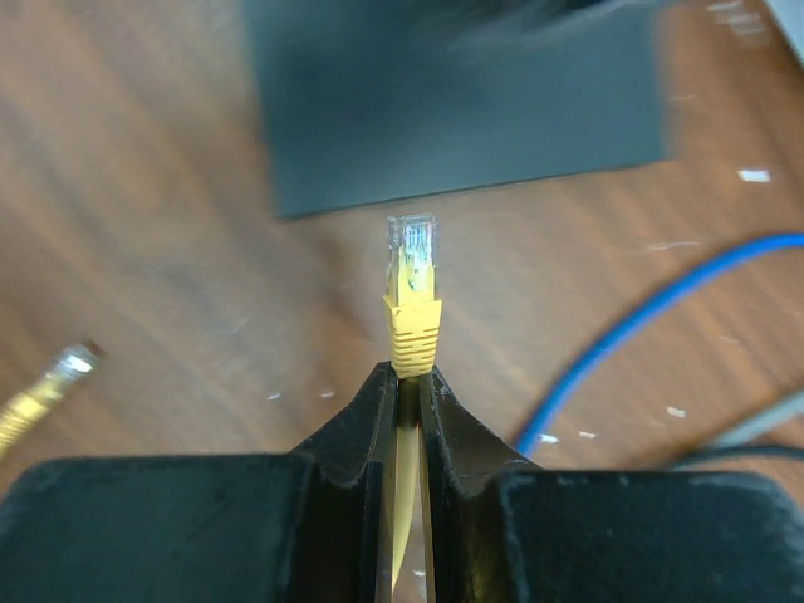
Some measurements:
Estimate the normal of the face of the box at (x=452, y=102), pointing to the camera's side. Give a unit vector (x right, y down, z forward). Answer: [0.15, 0.11, -0.98]
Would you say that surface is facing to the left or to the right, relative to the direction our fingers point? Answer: Right
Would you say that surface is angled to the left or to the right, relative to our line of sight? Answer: Right
